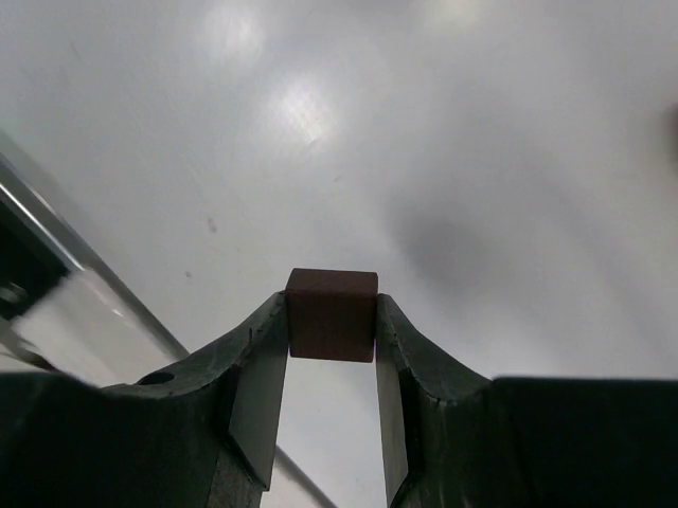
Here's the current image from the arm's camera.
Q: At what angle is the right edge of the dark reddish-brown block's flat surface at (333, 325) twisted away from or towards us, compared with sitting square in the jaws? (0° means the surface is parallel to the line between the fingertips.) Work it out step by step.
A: Normal (right, down, forward): [-0.10, 0.43, -0.90]
Line between the fingertips: [1.00, 0.00, -0.03]
Result: 4° towards
